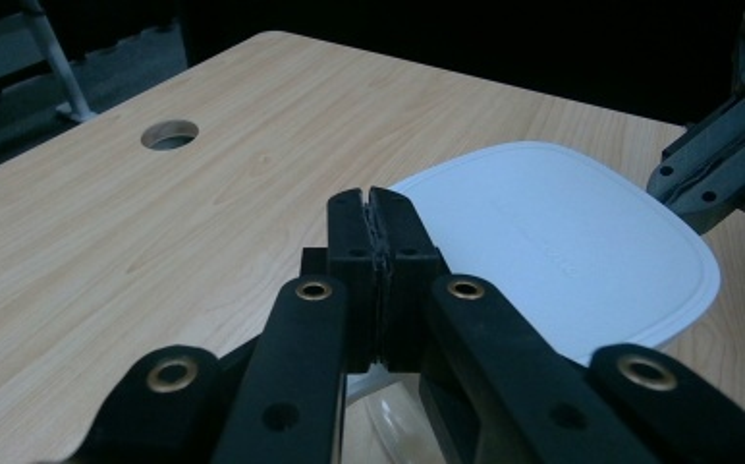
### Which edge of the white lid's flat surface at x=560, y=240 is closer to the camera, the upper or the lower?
Lower.

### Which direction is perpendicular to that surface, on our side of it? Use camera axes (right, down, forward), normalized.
x=-0.14, y=-0.59, z=-0.79

